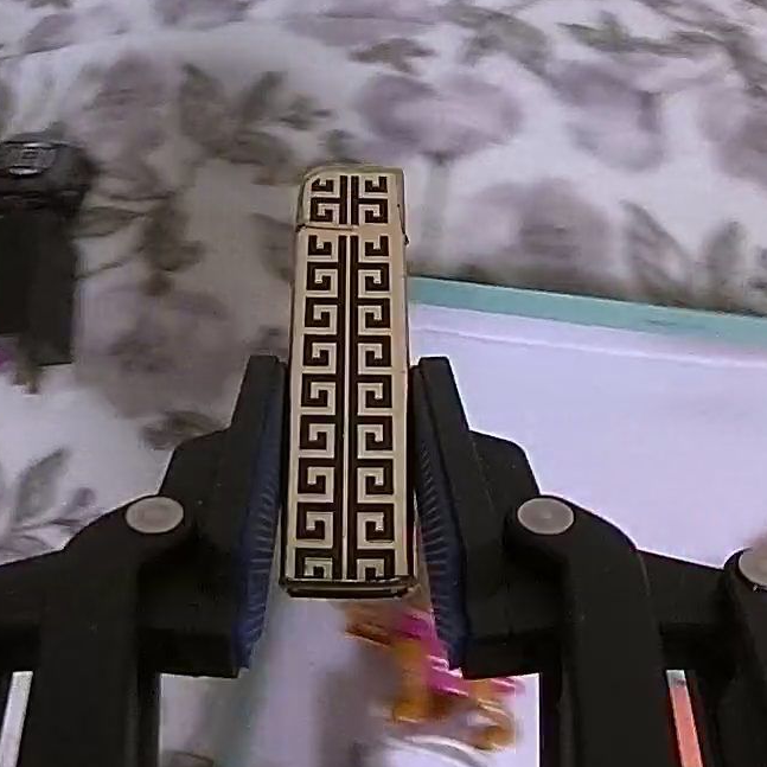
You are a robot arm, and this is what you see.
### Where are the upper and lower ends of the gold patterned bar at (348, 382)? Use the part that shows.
(353, 165) and (341, 598)

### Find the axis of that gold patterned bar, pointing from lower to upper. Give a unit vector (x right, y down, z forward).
[0.00, -0.91, 0.42]

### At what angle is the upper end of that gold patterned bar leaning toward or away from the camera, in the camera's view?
Away by 27 deg

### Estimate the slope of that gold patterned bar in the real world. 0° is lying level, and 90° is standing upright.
7 deg

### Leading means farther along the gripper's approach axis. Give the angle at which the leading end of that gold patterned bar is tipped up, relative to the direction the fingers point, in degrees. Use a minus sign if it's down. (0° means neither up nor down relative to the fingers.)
35

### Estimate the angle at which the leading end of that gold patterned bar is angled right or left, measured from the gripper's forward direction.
Right by 2 deg

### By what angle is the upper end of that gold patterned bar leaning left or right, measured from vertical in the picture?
Right by 2 deg

